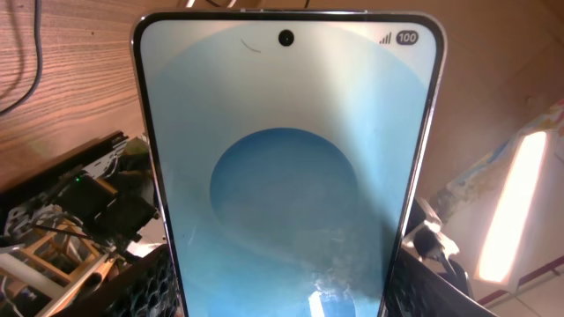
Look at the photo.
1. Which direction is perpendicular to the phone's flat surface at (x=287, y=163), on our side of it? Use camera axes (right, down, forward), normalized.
(-0.03, 0.39, -0.92)
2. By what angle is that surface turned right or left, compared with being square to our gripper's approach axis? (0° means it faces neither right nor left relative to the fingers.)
2 degrees left
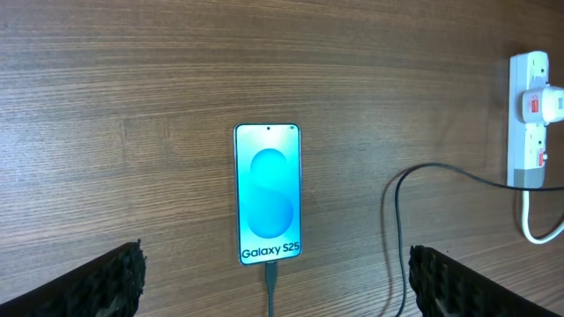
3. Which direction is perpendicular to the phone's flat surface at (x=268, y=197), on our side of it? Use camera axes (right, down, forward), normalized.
(0.32, 0.06, -0.95)
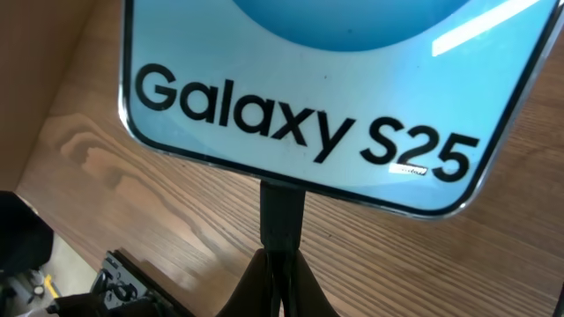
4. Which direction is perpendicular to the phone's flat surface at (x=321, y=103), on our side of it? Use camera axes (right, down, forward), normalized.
(-0.16, 0.22, -0.96)
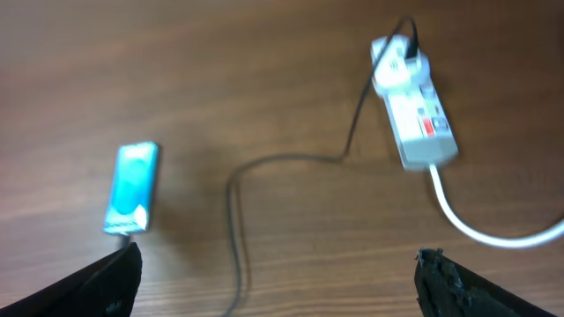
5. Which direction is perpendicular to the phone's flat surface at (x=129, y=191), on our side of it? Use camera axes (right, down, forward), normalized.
(-0.22, -0.41, -0.88)
